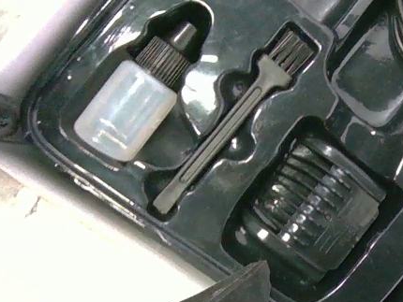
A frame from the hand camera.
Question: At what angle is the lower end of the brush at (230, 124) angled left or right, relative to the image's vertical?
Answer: left by 40 deg

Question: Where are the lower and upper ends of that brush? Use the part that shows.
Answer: (158, 211) and (302, 39)

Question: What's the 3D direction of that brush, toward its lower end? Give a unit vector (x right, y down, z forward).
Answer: x=-0.62, y=0.78, z=0.09

